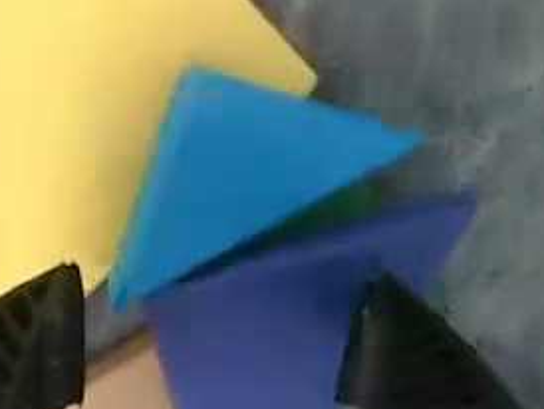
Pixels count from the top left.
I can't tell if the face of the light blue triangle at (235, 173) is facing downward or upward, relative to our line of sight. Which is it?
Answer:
down
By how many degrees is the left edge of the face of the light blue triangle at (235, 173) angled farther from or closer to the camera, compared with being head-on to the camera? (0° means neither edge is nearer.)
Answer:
closer by 7 degrees
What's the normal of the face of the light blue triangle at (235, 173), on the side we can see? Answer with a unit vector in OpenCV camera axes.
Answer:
[0.15, 0.37, -0.92]
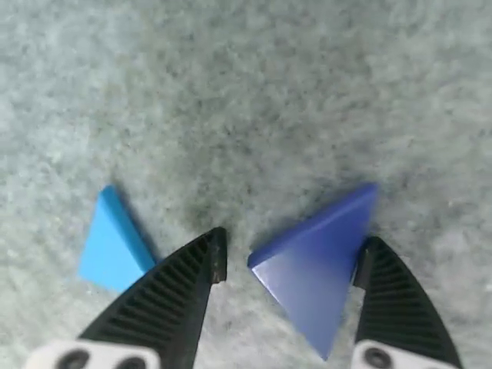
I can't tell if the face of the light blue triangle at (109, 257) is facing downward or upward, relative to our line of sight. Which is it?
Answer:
down
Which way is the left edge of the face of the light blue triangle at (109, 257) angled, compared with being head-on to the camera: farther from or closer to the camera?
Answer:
farther
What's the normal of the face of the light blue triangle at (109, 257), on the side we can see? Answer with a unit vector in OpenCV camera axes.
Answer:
[-0.15, 0.39, -0.91]
